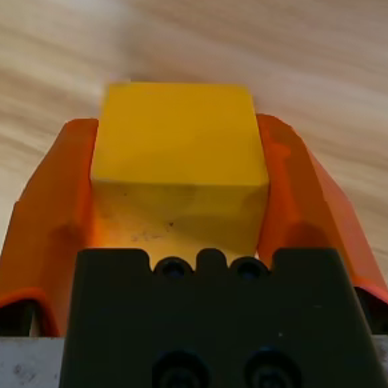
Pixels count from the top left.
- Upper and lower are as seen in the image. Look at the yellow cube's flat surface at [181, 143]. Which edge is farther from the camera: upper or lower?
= the upper edge
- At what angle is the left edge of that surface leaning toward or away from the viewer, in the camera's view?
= toward the viewer by 1°
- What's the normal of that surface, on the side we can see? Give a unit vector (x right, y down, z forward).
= [0.03, -0.63, -0.78]
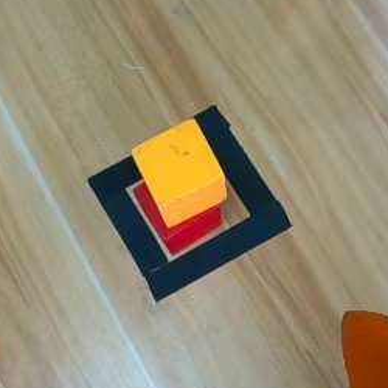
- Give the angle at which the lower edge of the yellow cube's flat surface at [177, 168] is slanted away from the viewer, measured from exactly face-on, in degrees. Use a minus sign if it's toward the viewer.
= -23
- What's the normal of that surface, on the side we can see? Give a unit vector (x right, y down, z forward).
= [-0.08, -0.35, -0.93]
